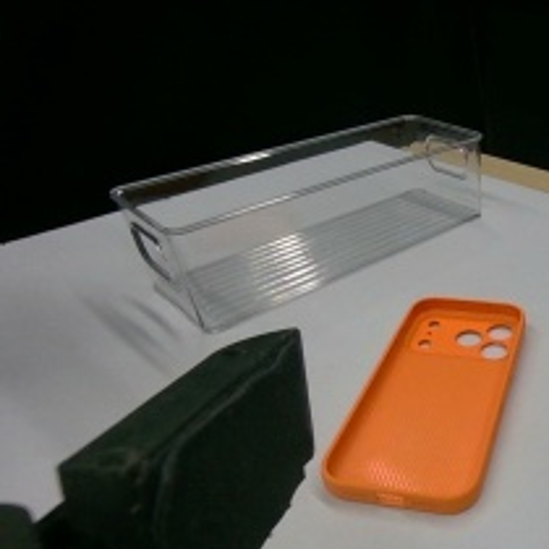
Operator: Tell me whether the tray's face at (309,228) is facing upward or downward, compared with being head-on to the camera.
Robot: Down.
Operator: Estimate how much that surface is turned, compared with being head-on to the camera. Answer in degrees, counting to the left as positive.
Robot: -31
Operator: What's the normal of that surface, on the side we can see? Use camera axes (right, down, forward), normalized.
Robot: x=0.46, y=0.32, z=-0.83
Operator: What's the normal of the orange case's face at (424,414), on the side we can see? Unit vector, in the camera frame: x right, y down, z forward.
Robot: x=-0.21, y=-0.86, z=-0.47
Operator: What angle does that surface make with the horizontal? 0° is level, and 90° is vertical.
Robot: 1°.
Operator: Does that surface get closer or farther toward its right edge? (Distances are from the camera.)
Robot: Closer.
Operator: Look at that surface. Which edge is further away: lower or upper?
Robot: The upper edge.
